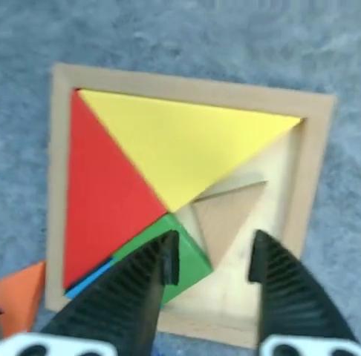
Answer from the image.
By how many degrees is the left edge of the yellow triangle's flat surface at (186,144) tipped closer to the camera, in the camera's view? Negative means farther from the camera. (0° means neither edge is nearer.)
-11
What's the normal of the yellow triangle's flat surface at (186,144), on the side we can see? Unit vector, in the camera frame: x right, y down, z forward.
x=-0.20, y=0.19, z=-0.96
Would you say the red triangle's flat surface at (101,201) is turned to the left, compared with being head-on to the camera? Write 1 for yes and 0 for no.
1
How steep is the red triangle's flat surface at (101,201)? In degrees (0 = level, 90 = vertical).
1°
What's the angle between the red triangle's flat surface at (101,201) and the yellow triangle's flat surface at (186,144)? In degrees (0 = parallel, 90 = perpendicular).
1°
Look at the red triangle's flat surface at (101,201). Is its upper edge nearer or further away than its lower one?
nearer
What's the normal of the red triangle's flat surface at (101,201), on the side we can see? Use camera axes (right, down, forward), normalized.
x=-0.21, y=0.20, z=-0.96
